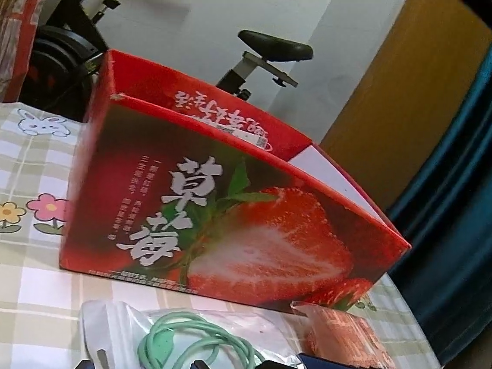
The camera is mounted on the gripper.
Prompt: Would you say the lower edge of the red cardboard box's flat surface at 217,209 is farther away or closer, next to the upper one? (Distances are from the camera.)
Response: Farther away

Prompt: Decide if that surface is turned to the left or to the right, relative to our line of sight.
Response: Right

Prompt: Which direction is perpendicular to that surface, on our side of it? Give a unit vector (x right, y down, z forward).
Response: (0.32, 0.51, -0.80)

